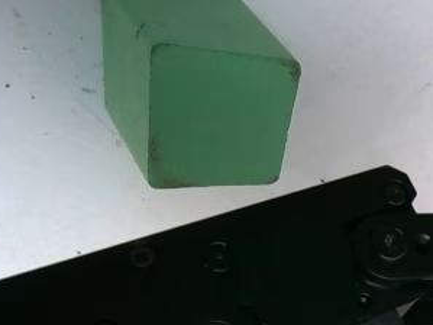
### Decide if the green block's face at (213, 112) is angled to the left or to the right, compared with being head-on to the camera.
right

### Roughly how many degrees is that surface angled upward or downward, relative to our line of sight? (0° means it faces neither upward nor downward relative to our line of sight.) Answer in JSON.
{"direction": "down", "degrees": 30}

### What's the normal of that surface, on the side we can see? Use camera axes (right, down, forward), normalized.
(0.34, 0.52, -0.78)

